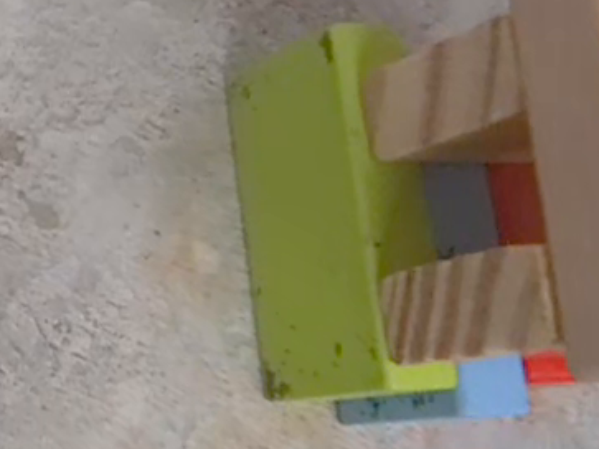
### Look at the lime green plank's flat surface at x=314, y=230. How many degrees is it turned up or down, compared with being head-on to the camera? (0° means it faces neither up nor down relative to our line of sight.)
1° up

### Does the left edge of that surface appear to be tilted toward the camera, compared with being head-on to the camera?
nope

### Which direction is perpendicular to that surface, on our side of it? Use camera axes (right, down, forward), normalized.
[-0.74, -0.02, -0.67]

